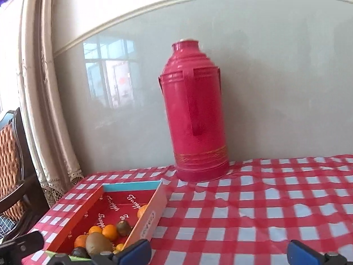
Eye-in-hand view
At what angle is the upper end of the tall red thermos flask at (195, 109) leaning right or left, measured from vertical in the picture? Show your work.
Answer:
Ends: upper (187, 39); lower (203, 181)
Result: left by 7°
